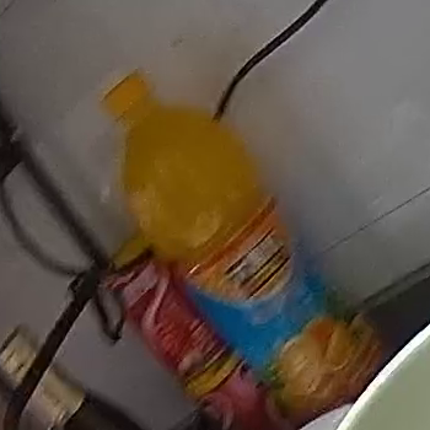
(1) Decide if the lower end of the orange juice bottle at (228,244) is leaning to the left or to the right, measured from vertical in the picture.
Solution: right
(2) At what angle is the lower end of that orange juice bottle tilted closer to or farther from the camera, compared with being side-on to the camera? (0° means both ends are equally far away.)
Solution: farther by 7 degrees
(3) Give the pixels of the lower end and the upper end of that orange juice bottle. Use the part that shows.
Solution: (345,406) and (125,76)
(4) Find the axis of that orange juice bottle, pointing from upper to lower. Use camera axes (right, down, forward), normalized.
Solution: (0.59, 0.80, 0.07)
